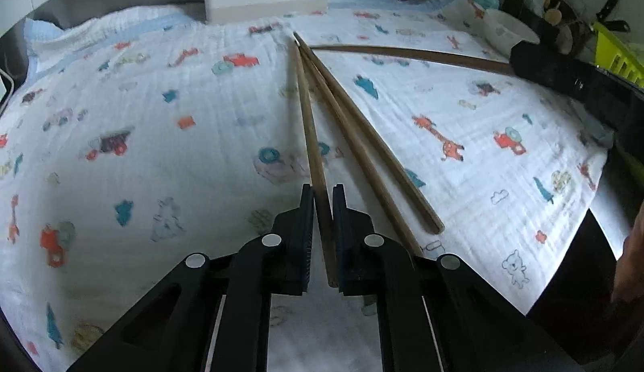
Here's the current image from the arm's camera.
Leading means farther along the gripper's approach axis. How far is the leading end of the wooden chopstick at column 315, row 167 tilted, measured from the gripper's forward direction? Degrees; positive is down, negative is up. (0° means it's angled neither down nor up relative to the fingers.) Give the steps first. Ends: upper column 297, row 46; lower column 336, row 287
Axis, lower to upper (right, down, forward): x=-0.15, y=-0.86, z=0.50
Fingers: x=0.00, y=-0.48, z=0.88
Result: -31
